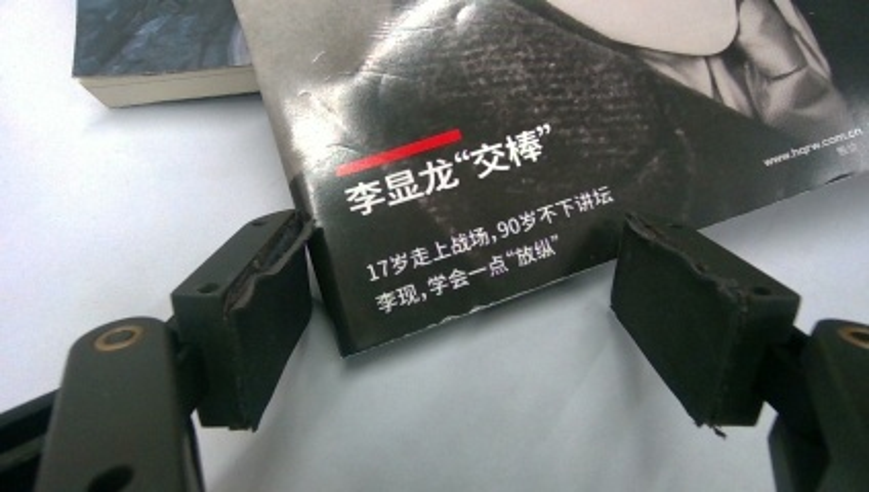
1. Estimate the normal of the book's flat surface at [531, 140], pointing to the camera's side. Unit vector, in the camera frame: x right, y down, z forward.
x=0.11, y=-0.13, z=-0.98
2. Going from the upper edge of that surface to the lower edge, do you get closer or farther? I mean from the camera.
closer
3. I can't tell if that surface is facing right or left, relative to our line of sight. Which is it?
right
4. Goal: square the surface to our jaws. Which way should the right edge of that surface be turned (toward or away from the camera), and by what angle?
turn it 6° toward the camera
